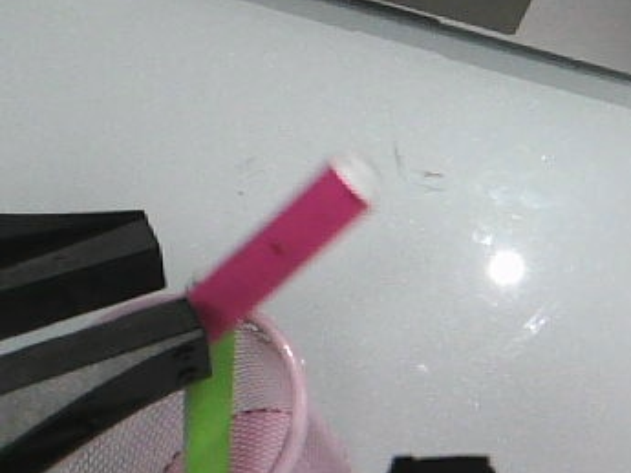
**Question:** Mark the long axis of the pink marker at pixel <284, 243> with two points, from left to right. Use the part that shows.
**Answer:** <194, 325> and <369, 166>

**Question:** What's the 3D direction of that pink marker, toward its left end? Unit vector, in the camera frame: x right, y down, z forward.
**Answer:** (-0.57, 0.54, 0.62)

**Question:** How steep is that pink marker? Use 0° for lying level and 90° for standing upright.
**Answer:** 41 degrees

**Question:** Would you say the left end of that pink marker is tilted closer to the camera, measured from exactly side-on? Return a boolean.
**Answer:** False

